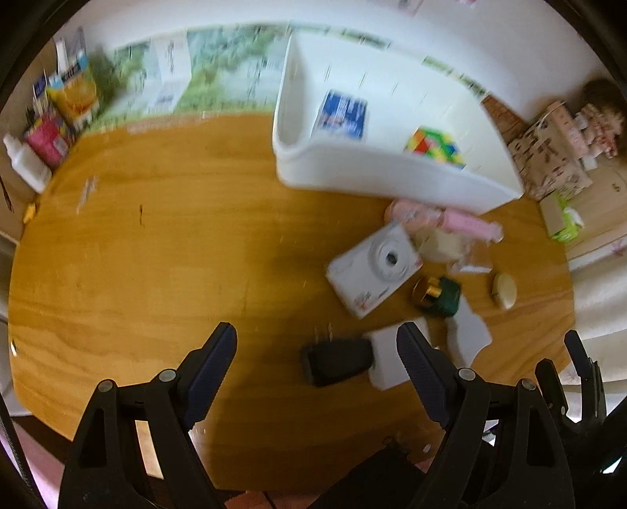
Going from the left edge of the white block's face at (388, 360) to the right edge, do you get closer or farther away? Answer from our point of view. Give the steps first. Normal (right, down, forward): x=0.24, y=-0.29, z=-0.93
Result: Farther away
